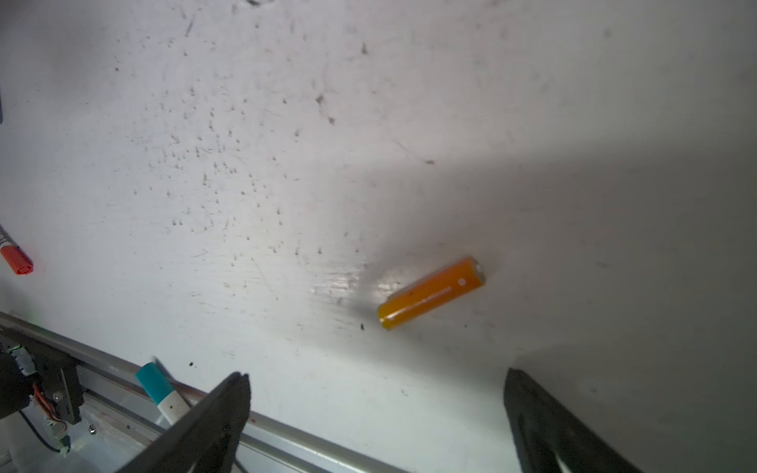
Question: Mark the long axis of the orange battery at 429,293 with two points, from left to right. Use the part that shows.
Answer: 379,319 and 480,267

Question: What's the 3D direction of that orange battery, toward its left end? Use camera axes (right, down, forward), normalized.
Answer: x=-0.74, y=0.49, z=0.46

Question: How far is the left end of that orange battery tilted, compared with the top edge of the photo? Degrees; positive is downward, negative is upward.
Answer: 27

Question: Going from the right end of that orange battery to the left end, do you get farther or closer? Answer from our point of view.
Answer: farther

